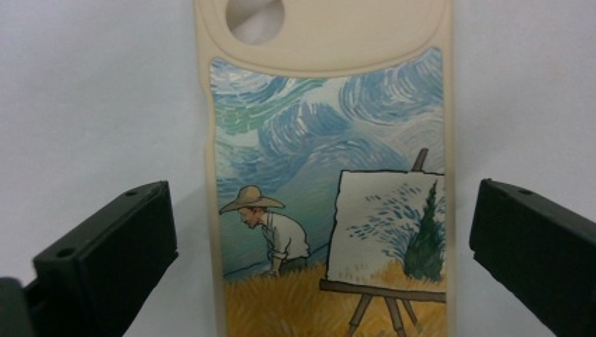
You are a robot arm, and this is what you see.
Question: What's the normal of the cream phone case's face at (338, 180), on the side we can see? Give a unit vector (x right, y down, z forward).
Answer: (0.01, -0.02, -1.00)

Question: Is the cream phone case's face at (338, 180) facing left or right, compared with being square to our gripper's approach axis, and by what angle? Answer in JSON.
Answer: {"direction": "right", "degrees": 1}

